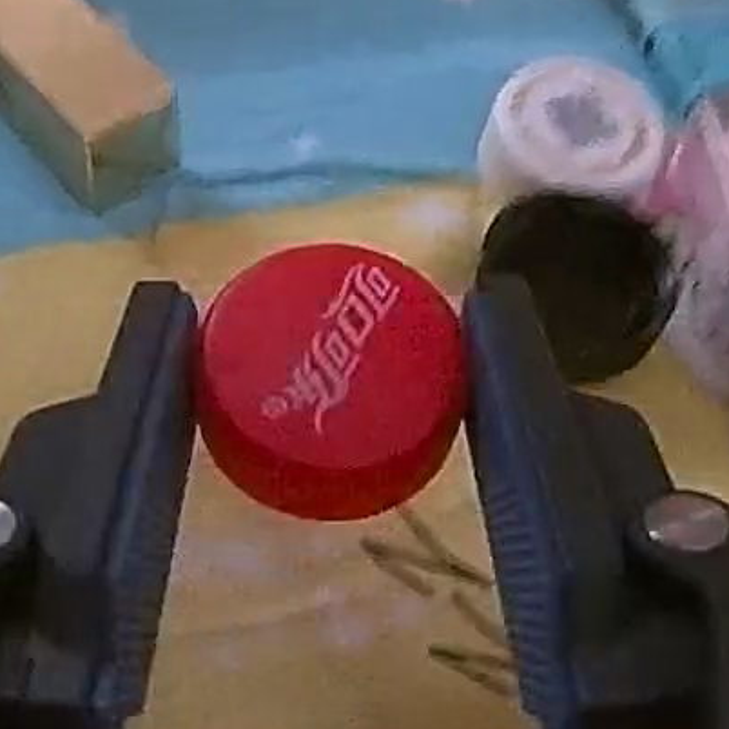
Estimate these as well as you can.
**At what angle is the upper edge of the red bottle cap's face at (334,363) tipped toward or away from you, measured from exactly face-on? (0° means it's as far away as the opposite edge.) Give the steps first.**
Normal (right, down, forward): x=0.07, y=-0.49, z=-0.87
Result: Away by 29 deg

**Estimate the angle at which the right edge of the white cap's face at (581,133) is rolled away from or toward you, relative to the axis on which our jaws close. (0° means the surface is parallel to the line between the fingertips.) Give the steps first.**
Normal (right, down, forward): x=0.11, y=-0.49, z=-0.86
Line between the fingertips: x=1.00, y=0.00, z=0.04
Result: Away by 4 deg

